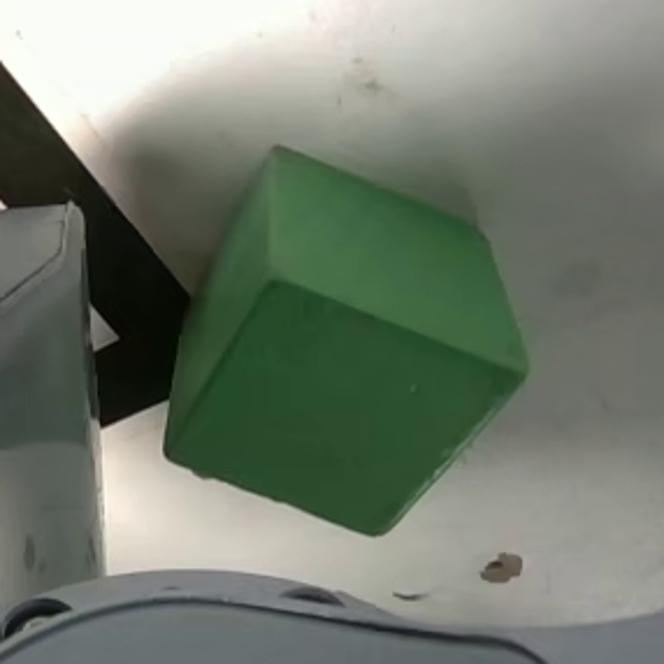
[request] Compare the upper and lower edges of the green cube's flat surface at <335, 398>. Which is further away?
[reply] lower
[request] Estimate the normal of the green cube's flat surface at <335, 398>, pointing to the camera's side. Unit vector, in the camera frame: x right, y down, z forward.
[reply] x=0.02, y=0.58, z=-0.81
